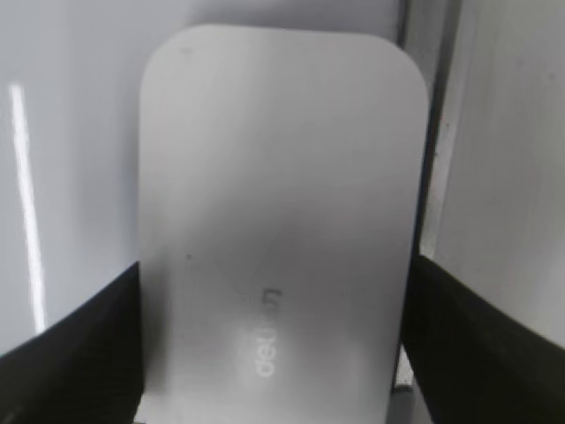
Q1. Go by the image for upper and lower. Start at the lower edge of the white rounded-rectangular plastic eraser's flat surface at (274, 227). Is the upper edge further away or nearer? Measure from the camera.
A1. Nearer

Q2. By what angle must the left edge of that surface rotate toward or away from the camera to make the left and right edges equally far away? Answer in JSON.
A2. {"turn": "toward", "degrees": 1}

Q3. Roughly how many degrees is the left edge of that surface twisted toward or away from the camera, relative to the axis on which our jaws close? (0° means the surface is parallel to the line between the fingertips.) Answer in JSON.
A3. {"direction": "away", "degrees": 1}

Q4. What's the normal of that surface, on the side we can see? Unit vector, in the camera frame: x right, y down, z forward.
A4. x=0.00, y=0.22, z=-0.98

